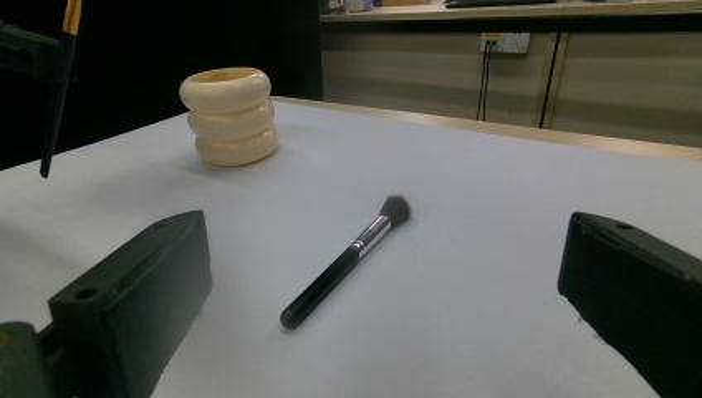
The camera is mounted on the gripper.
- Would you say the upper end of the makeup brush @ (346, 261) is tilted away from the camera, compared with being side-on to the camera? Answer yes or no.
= yes
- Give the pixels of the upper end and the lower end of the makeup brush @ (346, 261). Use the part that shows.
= (405, 200) and (283, 325)
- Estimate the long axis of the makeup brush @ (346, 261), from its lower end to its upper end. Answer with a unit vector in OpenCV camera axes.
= x=0.56, y=-0.47, z=0.68
